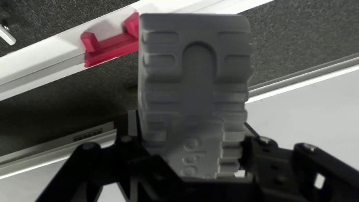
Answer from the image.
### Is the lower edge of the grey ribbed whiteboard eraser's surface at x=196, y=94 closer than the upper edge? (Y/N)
N

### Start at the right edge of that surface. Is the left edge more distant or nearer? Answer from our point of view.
Nearer.

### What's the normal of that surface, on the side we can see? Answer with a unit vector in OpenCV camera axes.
x=0.23, y=0.19, z=-0.95

